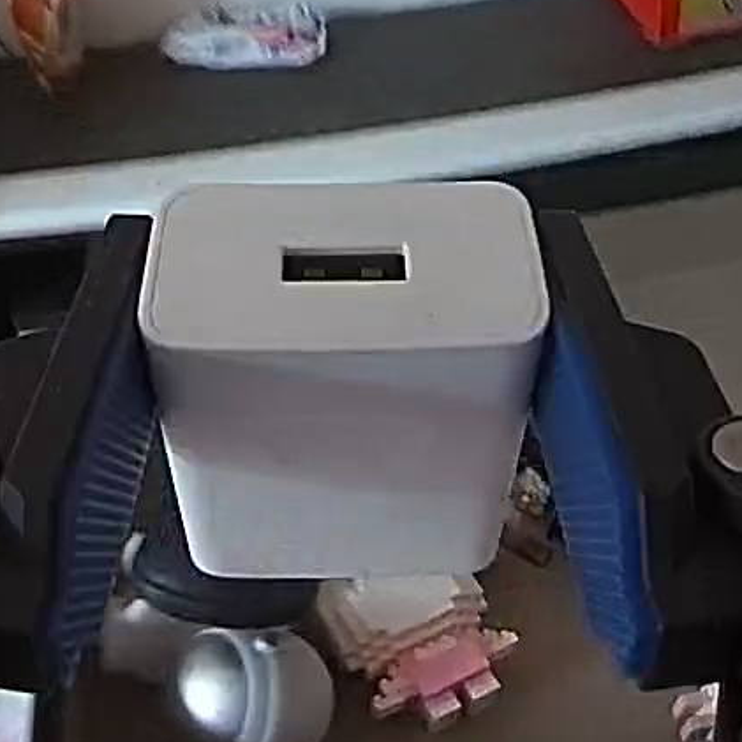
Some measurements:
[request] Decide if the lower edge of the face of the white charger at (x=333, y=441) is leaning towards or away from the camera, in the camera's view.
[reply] away
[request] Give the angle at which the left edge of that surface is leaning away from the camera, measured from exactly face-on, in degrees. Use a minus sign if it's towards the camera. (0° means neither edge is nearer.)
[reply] 0
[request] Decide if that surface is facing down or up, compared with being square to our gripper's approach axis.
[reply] down
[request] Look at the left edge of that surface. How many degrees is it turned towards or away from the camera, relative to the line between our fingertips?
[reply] 0°
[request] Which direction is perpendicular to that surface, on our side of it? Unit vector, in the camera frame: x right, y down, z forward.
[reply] [0.03, 0.76, -0.65]
